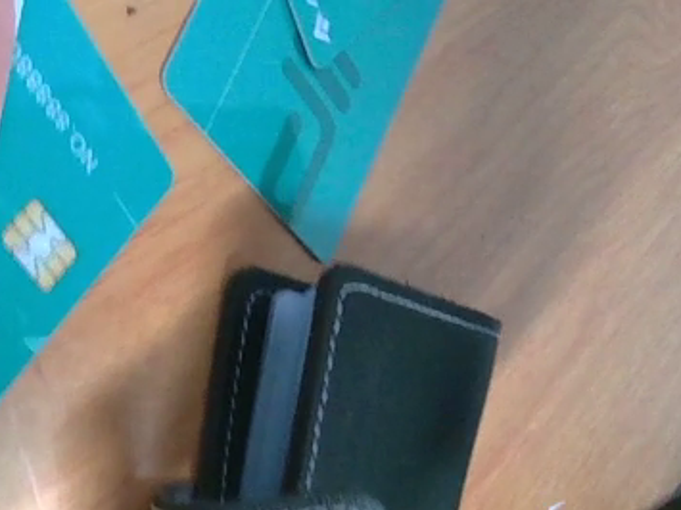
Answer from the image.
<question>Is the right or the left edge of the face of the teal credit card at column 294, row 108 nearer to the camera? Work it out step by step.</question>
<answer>Normal (right, down, forward): [0.80, 0.04, -0.59]
Result: Left.</answer>
